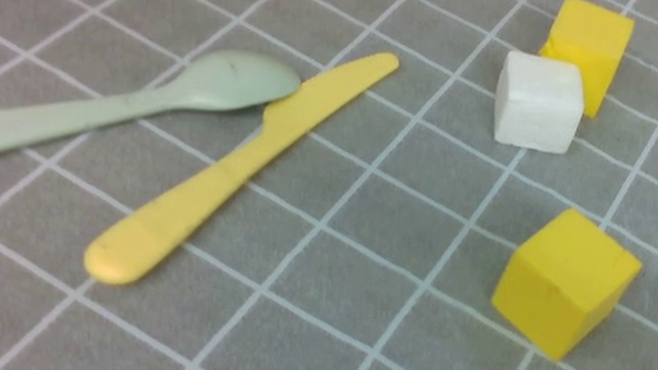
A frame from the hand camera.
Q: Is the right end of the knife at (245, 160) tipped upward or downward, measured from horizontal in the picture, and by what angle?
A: up by 39 degrees
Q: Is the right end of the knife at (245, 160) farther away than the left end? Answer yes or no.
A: yes
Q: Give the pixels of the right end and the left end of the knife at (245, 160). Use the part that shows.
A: (388, 45) and (95, 279)
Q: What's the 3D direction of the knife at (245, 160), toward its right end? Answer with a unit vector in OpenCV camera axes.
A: [0.57, -0.53, 0.62]
